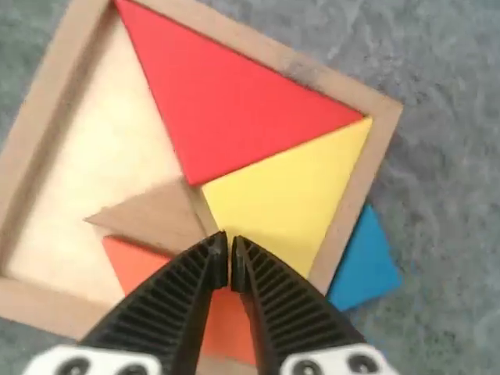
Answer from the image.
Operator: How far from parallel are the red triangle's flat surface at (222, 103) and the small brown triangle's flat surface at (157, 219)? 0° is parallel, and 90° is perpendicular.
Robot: 1 degree
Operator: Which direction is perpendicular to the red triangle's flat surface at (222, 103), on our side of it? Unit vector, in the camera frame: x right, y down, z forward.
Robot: (0.15, 0.02, -0.99)
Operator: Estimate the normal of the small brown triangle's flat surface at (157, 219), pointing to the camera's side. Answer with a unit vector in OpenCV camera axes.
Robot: (0.14, 0.03, -0.99)
